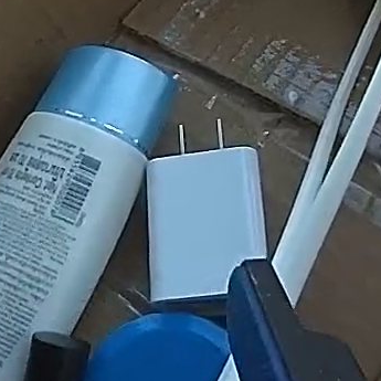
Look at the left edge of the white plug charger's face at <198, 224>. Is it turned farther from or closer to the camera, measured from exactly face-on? Farther from the camera.
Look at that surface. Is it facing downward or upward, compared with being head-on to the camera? Upward.
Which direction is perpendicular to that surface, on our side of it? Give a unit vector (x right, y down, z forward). [-0.15, -0.43, -0.89]
